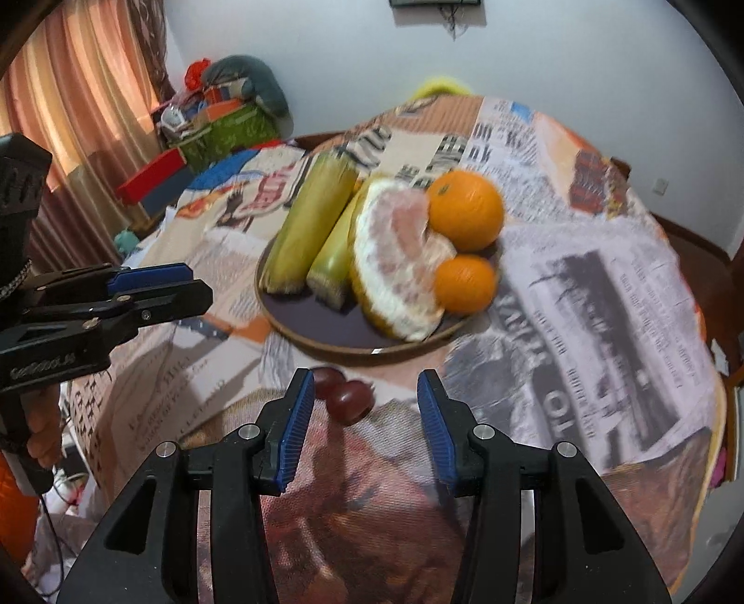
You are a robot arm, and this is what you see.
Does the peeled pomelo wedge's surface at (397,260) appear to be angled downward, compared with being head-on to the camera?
No.

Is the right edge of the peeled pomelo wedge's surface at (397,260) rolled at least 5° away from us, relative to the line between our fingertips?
Yes.

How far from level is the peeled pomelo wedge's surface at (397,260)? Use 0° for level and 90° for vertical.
33°.

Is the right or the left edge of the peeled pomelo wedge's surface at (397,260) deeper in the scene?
Right.

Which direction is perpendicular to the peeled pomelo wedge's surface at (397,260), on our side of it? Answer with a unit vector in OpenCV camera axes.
[0.30, -0.34, -0.89]

